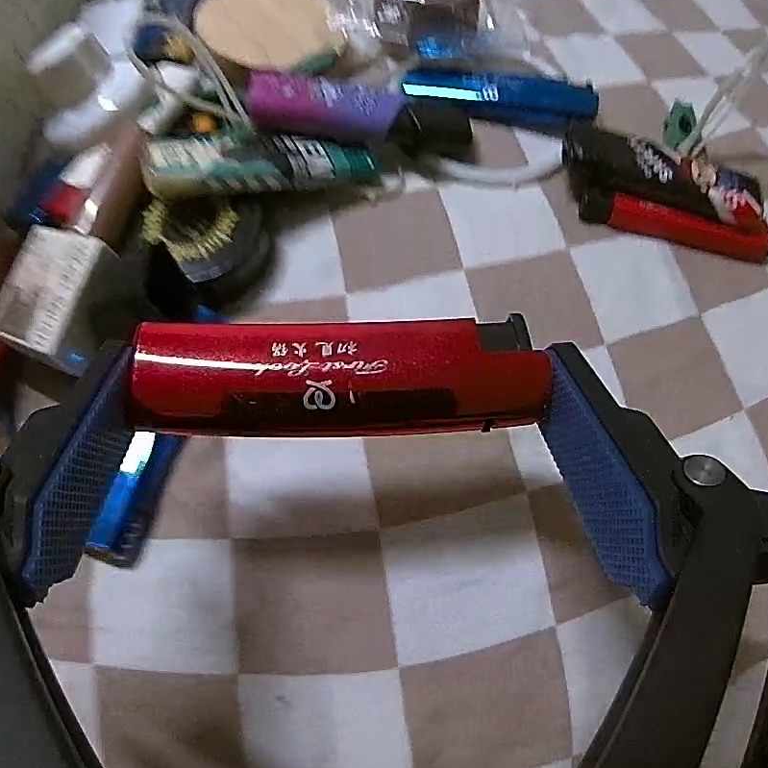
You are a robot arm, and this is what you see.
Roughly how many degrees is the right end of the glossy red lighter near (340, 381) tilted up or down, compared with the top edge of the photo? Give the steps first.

Ends: right (550, 374); left (131, 372)
Result: 0°

